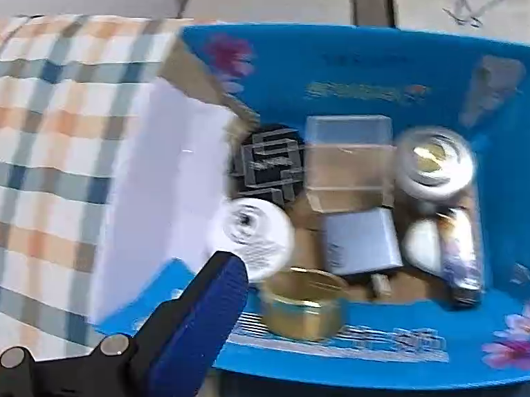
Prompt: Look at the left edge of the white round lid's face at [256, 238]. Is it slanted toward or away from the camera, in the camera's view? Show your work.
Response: Normal (right, down, forward): [-0.17, -0.38, -0.91]
Result: away from the camera

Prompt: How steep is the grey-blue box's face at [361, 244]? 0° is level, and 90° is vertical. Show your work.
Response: Normal (right, down, forward): [-0.19, -0.39, -0.90]
Up: [-0.19, -0.35, -0.92]
Result: 3 deg

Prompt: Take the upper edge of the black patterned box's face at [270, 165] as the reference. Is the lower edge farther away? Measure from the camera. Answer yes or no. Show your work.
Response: Normal (right, down, forward): [-0.20, -0.23, -0.95]
Result: no

